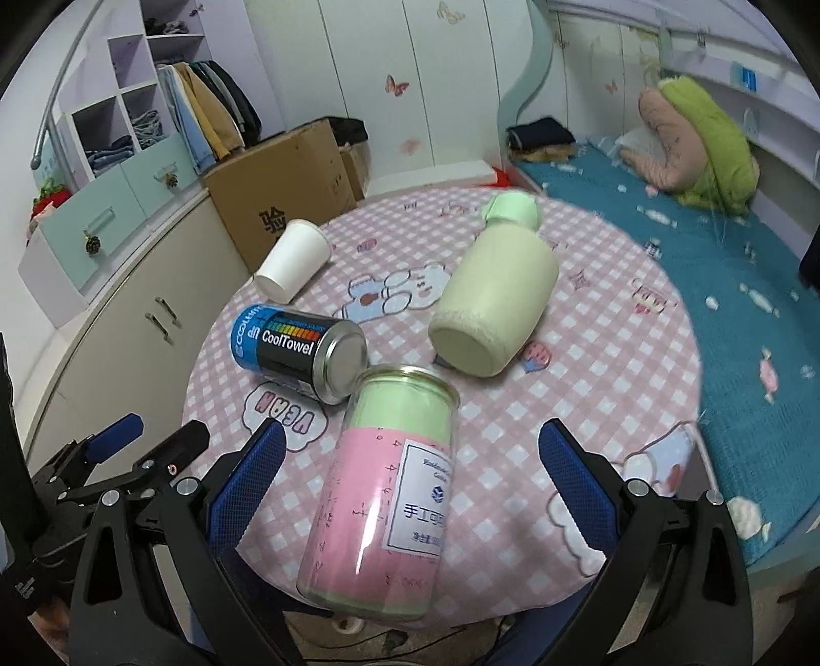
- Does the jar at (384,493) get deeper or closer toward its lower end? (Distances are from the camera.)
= Closer.
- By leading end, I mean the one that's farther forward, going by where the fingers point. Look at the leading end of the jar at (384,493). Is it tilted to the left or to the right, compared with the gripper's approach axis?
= To the right.
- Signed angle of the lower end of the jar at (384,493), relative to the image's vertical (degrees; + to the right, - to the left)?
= -12
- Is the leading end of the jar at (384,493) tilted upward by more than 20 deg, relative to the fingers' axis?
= Yes.
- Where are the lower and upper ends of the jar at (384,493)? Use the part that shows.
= (358,616) and (411,366)
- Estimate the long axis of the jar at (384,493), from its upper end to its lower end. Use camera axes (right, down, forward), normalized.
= [-0.16, 0.73, -0.66]
